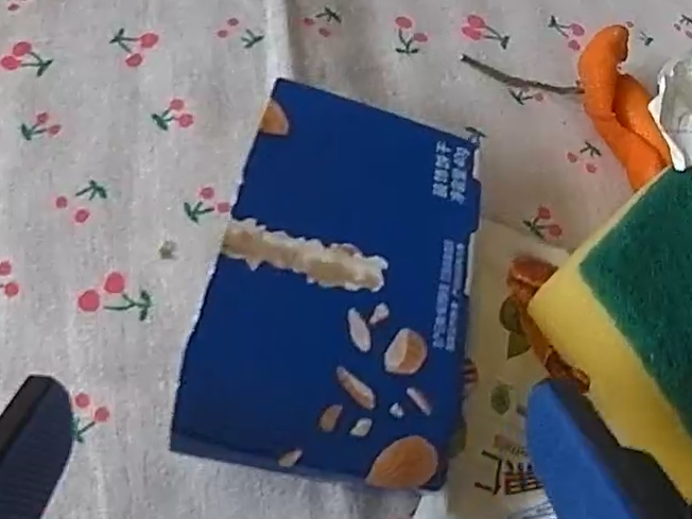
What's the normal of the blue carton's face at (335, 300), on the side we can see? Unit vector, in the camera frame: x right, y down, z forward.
(0.29, -0.38, -0.88)
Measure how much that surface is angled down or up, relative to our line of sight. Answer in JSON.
{"direction": "up", "degrees": 19}
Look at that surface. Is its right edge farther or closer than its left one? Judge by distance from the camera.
farther
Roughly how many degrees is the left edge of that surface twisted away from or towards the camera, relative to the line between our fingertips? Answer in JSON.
{"direction": "towards", "degrees": 12}
